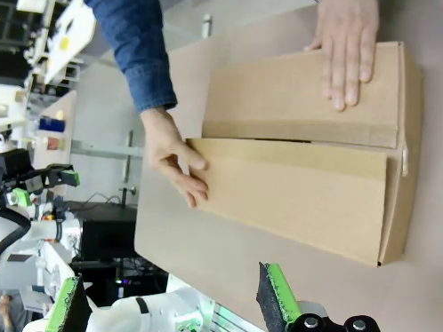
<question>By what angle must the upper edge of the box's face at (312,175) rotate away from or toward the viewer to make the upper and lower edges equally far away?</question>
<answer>Turn it toward the viewer by 8°</answer>
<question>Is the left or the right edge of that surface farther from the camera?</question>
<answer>The left edge</answer>
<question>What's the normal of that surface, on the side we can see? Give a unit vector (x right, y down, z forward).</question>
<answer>[-0.75, -0.12, -0.65]</answer>
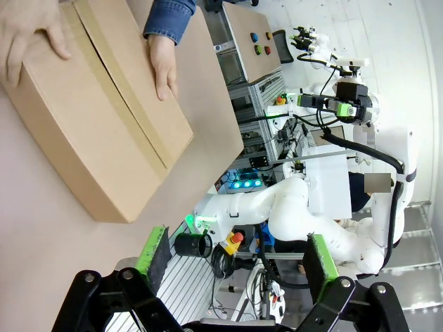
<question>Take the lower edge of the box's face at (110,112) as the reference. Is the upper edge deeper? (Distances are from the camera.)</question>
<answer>Yes</answer>
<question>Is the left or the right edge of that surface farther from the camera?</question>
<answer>The right edge</answer>
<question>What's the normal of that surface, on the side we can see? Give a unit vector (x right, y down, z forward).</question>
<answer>[0.86, -0.12, -0.49]</answer>
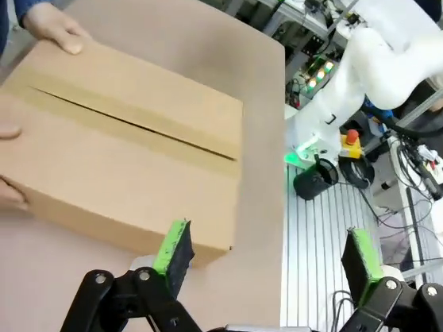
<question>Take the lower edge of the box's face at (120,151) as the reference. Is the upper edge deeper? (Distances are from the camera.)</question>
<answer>Yes</answer>
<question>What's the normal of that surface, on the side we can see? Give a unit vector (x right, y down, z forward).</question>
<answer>[0.41, -0.48, -0.78]</answer>
